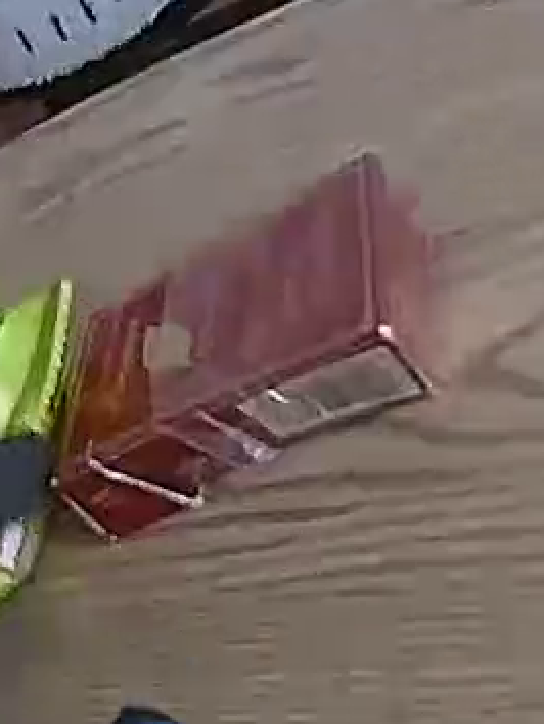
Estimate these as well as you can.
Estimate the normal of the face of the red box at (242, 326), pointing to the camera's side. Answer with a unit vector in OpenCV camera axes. [-0.55, -0.57, -0.61]
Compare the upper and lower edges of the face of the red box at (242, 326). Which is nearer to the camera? the lower edge
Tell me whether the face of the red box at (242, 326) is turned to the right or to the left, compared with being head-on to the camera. to the left
